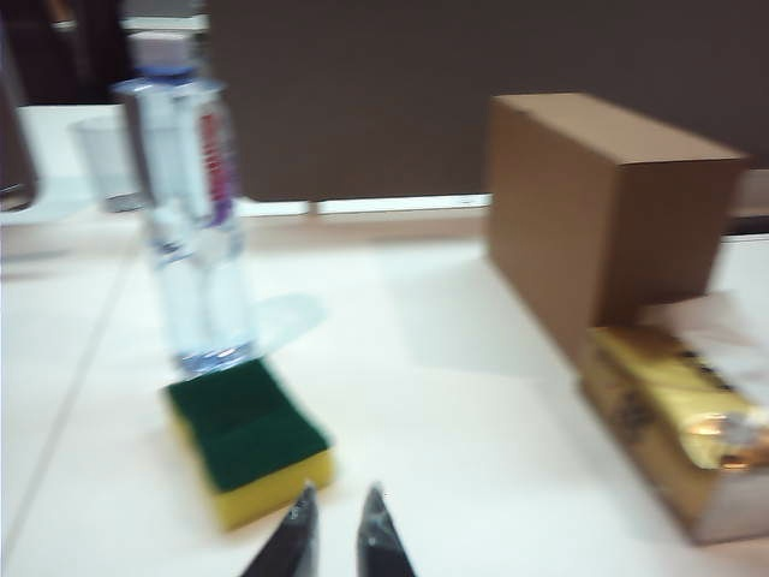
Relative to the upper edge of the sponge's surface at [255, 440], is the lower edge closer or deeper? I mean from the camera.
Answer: closer
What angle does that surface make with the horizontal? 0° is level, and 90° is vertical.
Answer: 1°
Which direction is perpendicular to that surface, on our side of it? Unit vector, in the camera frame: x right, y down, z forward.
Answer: [0.04, -0.88, -0.47]
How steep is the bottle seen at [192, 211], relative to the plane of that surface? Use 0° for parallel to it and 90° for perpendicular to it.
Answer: 88°
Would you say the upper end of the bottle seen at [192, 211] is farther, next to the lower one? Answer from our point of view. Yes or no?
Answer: no
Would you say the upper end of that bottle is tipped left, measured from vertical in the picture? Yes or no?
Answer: yes
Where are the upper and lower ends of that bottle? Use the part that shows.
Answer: [163, 32] and [217, 371]
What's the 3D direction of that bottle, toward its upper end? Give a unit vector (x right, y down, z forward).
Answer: [0.03, -0.86, -0.51]
